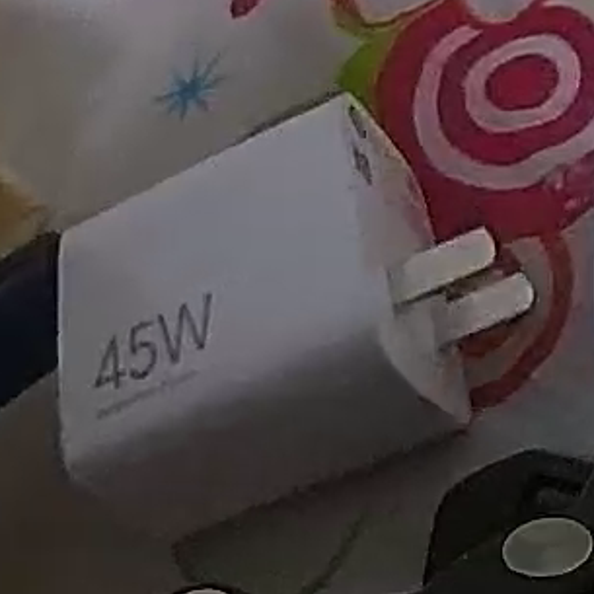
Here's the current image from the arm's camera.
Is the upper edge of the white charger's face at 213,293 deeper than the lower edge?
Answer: yes
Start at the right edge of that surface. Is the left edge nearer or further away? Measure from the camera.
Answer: further away
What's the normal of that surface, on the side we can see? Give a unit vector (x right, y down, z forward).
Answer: [-0.53, -0.43, -0.73]
